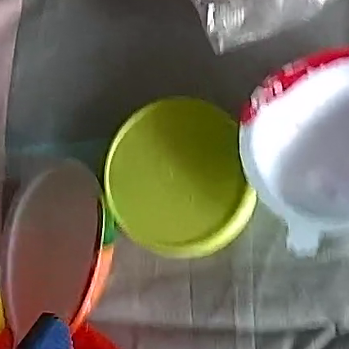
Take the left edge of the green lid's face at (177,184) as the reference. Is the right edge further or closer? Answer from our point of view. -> Closer
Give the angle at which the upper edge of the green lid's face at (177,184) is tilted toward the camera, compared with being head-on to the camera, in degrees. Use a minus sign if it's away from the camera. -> -6
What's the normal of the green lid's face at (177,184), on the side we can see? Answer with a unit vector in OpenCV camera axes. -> (-0.30, -0.13, -0.94)
